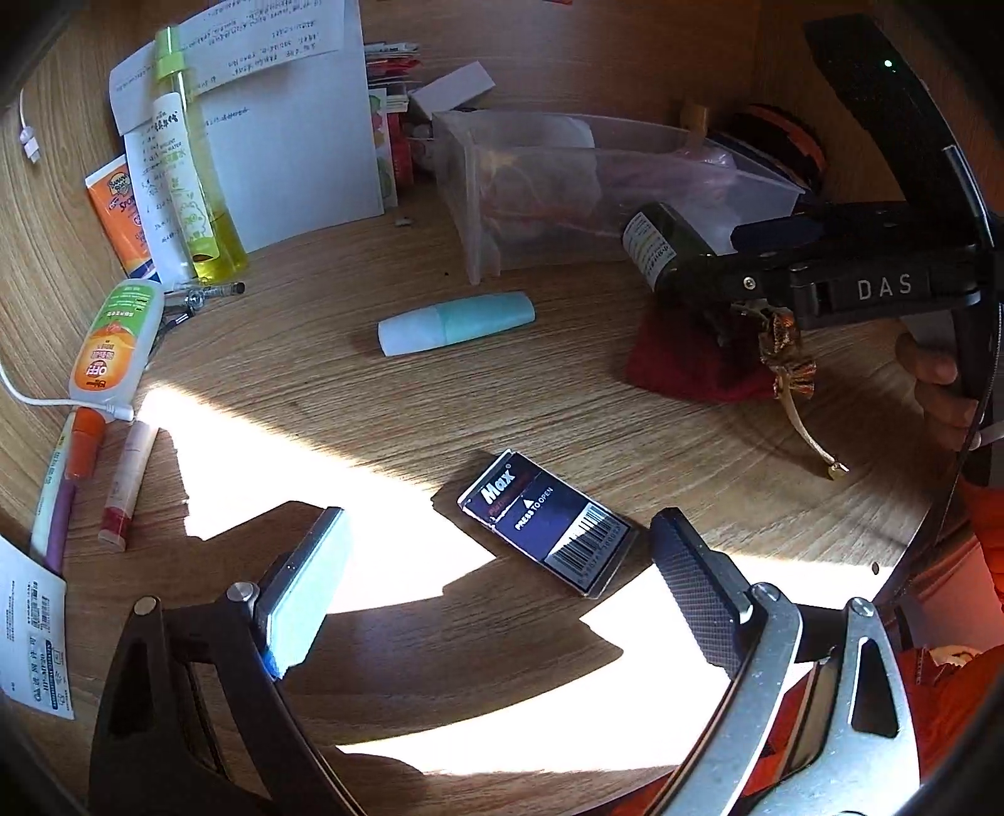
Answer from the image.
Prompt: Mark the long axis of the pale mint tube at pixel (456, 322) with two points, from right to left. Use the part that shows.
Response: (533, 305) and (380, 341)

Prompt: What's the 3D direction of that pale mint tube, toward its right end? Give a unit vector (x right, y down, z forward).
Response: x=0.91, y=-0.28, z=0.30

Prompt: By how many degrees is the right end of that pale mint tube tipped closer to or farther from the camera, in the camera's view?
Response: farther from the camera by 15°

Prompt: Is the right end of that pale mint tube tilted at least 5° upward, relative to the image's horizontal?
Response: yes

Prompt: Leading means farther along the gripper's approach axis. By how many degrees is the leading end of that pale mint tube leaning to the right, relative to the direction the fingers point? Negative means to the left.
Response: 68

